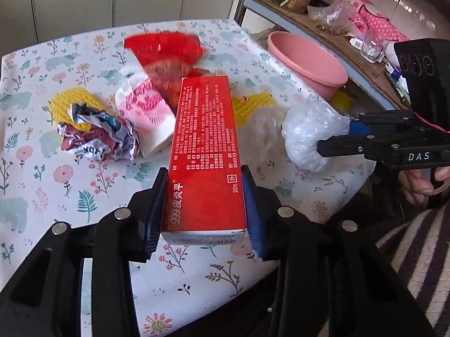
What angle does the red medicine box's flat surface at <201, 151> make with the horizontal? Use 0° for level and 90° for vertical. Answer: 17°
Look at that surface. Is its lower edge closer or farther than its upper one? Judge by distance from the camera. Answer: closer
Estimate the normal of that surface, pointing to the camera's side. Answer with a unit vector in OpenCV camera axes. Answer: (-0.03, -0.59, -0.81)
